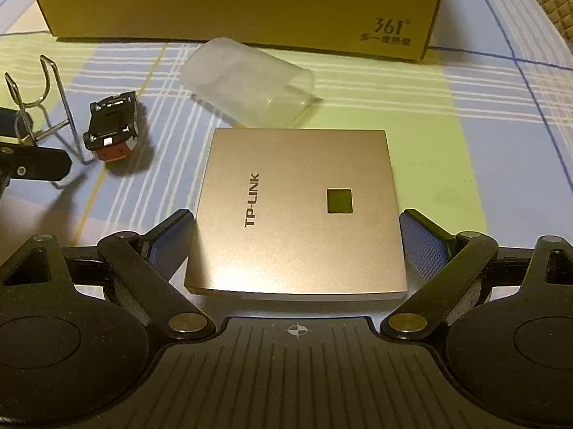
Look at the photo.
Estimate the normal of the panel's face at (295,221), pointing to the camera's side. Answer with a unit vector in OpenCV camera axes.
(-0.03, -0.47, -0.88)
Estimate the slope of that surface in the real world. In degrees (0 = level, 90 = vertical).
2°
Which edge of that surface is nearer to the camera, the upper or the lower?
the lower edge
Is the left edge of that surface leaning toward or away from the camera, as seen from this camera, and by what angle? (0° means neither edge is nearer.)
1° away from the camera
